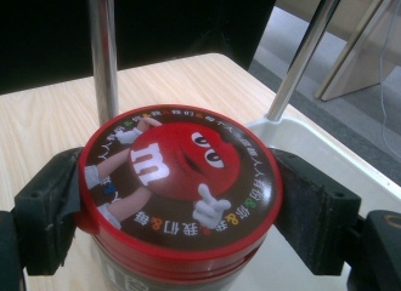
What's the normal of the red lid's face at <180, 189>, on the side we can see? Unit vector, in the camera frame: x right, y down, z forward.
(0.18, -0.67, -0.72)

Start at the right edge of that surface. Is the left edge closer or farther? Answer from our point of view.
closer

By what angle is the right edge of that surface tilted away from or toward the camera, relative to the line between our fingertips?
2 deg away

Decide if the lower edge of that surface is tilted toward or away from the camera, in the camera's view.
toward

